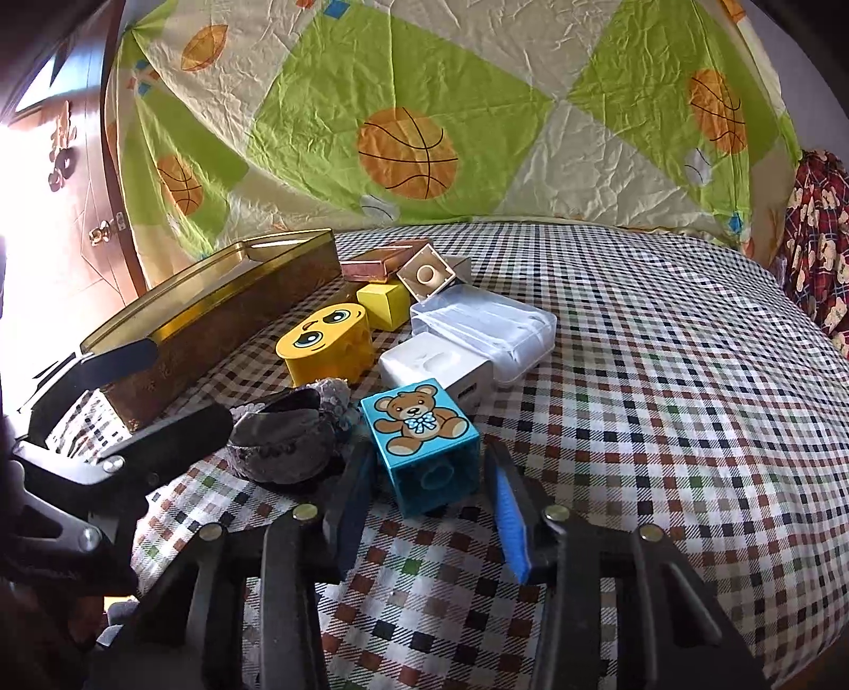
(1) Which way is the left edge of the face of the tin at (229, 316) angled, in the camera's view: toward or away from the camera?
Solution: Toward the camera.
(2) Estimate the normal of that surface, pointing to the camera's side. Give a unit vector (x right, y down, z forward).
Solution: [0.91, 0.14, -0.40]
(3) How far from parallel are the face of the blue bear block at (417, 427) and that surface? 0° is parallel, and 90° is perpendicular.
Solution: 88 degrees.
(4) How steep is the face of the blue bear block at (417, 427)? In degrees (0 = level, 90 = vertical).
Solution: 4 degrees.
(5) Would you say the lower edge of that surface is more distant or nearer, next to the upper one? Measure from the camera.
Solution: Nearer.
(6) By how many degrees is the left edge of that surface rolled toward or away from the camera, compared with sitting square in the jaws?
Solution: Away from the camera by 3 degrees.
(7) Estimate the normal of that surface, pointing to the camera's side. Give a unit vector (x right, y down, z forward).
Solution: [-0.05, -0.87, -0.49]
